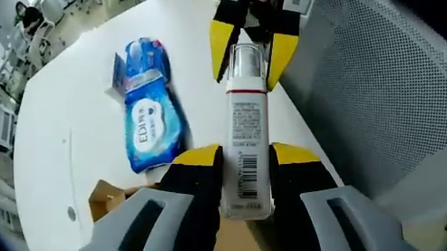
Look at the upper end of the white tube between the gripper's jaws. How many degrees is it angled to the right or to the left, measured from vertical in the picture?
0 degrees
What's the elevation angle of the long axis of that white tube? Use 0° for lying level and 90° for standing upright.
4 degrees
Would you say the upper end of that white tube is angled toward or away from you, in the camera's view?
Away
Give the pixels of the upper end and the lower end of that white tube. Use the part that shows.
(247, 44) and (247, 219)
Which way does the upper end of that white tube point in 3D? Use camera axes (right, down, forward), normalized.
x=0.06, y=-0.97, z=0.25
